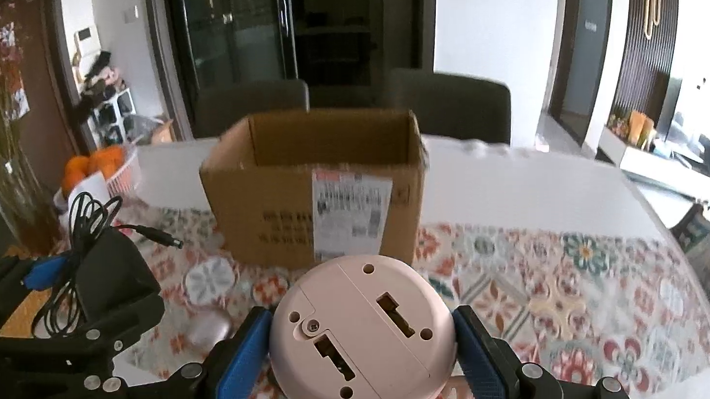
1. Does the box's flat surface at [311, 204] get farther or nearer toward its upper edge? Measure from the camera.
nearer
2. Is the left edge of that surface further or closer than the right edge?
further
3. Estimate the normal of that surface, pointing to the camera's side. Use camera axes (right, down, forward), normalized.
[-0.12, 0.61, -0.78]
